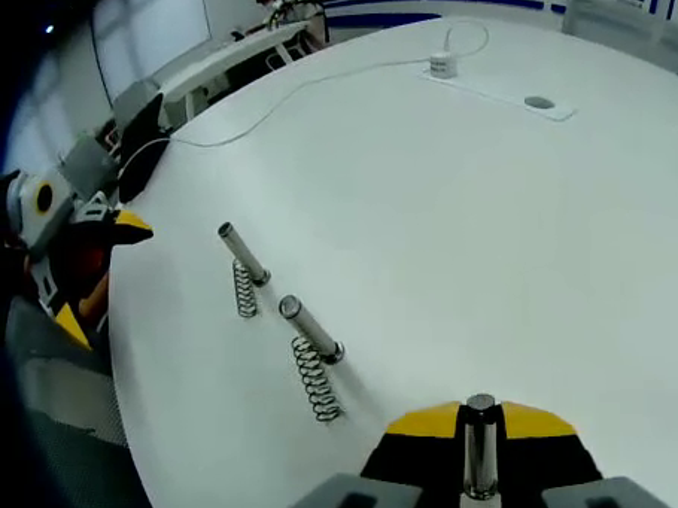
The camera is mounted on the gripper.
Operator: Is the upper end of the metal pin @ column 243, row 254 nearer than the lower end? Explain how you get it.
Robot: Ends: upper column 221, row 225; lower column 266, row 283
Axis, lower to upper (right, down, forward): (-0.32, -0.60, -0.73)
Result: Yes.
